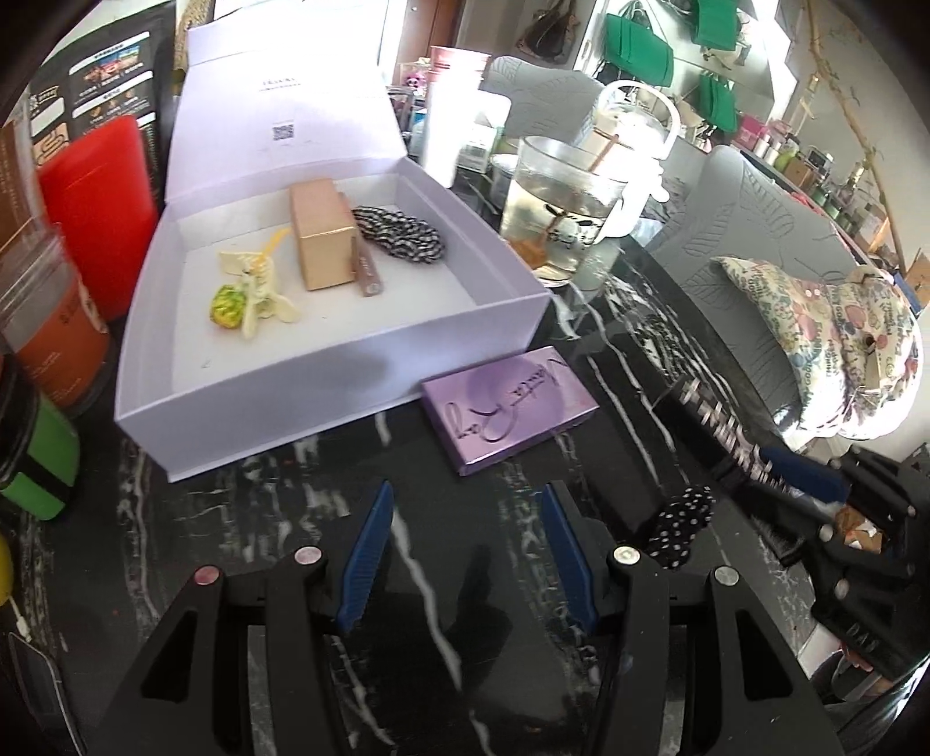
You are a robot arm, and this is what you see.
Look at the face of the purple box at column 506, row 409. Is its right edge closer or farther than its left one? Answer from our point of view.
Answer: farther
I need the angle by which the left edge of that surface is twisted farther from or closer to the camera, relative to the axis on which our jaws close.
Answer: closer to the camera by 10 degrees
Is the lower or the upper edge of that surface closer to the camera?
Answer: the lower edge
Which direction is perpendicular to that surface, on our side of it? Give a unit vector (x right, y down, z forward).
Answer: x=0.19, y=-0.59, z=-0.79
